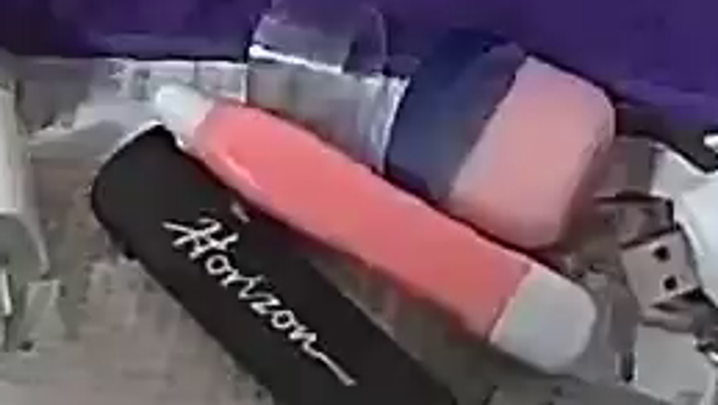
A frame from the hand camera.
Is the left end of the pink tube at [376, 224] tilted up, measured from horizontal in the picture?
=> yes
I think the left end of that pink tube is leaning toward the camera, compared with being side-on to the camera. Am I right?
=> no
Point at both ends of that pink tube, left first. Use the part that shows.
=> [161, 95] and [594, 347]
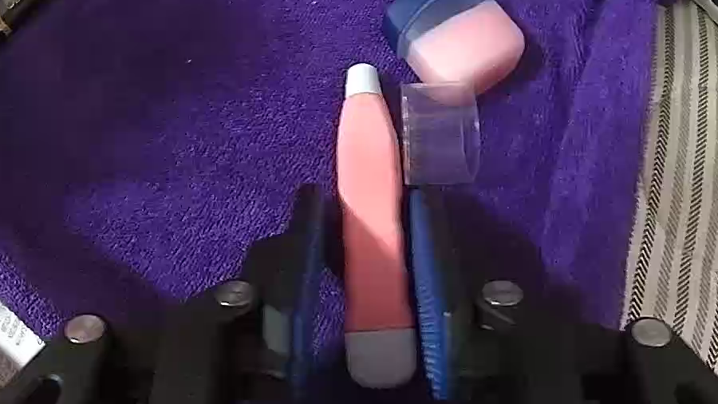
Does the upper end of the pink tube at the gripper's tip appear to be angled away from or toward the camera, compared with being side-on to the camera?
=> away
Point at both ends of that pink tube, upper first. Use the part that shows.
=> [361, 65] and [383, 388]
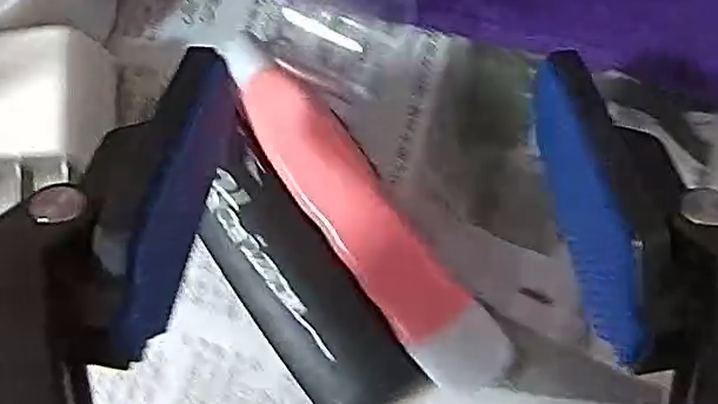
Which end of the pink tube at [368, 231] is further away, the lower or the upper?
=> upper
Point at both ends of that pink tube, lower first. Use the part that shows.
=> [489, 390] and [255, 64]
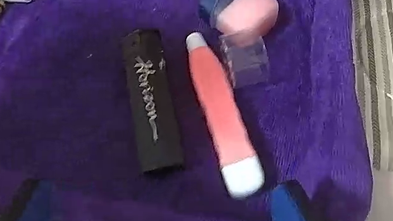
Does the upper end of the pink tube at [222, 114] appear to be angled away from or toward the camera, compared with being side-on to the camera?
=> away
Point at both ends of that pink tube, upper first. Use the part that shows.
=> [191, 33] and [251, 195]
